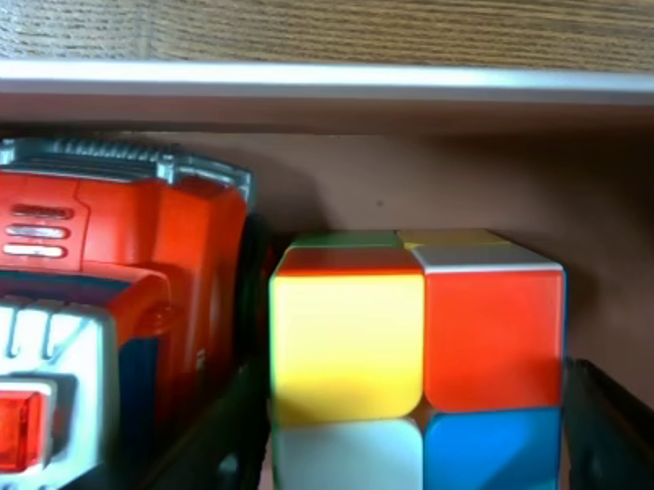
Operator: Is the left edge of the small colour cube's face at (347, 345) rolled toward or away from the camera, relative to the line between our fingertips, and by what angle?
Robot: 7° toward.
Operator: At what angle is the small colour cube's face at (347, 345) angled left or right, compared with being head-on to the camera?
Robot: 1° left.
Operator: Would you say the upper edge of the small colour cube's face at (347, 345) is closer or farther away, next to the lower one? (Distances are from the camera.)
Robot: Closer.
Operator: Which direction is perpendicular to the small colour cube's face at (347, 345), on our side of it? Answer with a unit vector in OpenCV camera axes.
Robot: x=-0.06, y=0.11, z=-0.99
